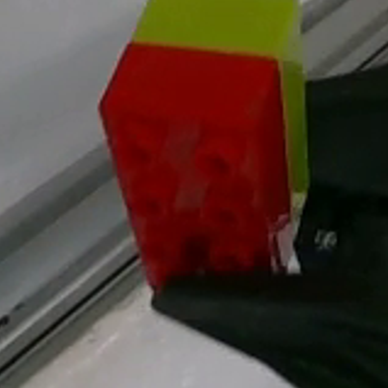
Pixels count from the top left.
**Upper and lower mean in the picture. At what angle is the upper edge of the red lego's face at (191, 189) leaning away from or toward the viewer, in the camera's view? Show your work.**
Normal (right, down, forward): x=-0.20, y=0.71, z=-0.68
Result: 46° toward

